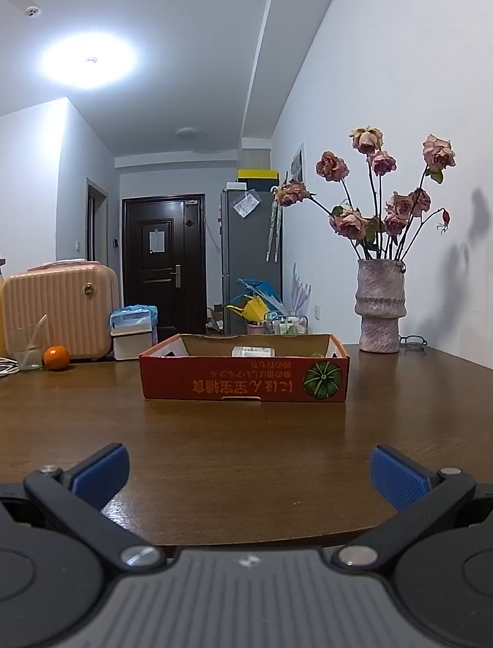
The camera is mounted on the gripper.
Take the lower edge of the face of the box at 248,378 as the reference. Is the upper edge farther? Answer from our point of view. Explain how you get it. Normal (right, down, forward): [-0.12, 0.15, -0.98]
Result: no
